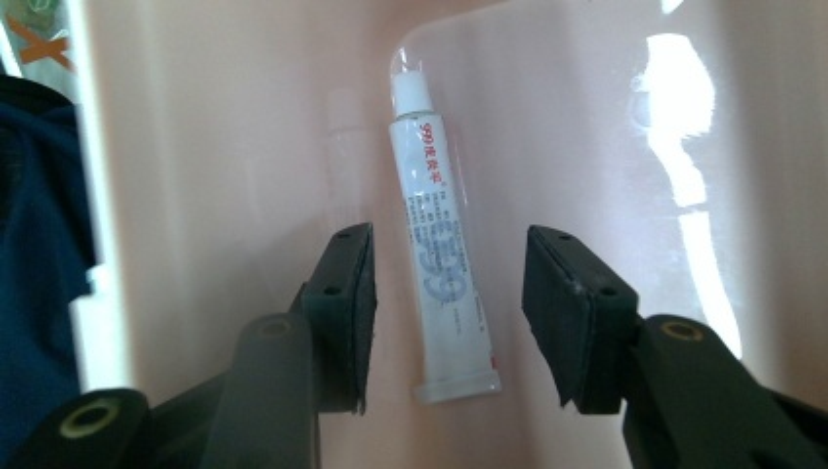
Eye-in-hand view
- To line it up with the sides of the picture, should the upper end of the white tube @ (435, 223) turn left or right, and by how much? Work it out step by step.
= Ends: upper (405, 47); lower (465, 398)
Result: Turn it 10 degrees right
